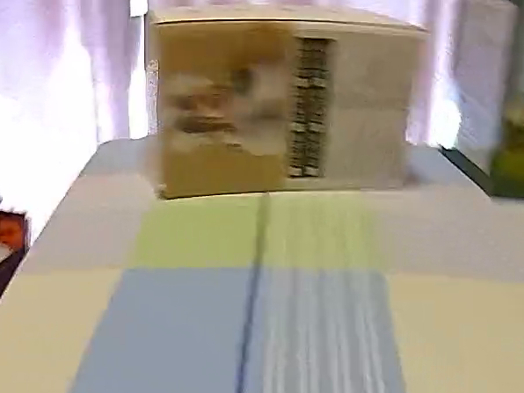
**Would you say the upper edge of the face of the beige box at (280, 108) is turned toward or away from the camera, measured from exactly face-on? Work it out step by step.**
Normal (right, down, forward): [0.22, 0.34, -0.91]
Result: toward the camera

